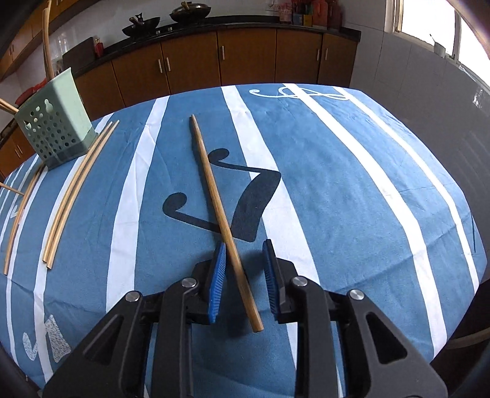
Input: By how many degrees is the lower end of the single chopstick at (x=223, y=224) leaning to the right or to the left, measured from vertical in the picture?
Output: 17 degrees to the right
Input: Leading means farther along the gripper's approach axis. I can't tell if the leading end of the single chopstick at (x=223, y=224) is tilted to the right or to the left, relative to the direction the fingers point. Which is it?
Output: to the left
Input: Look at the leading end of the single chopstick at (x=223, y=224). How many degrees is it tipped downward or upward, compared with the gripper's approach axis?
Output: 37 degrees upward
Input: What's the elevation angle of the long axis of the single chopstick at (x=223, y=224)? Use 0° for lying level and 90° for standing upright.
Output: 1 degree
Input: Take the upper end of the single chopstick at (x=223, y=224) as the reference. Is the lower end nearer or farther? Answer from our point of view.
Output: nearer
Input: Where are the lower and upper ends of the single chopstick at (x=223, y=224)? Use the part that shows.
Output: (x=260, y=331) and (x=192, y=114)
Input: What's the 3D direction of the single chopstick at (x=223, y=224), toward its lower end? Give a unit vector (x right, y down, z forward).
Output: [0.31, 0.74, -0.59]
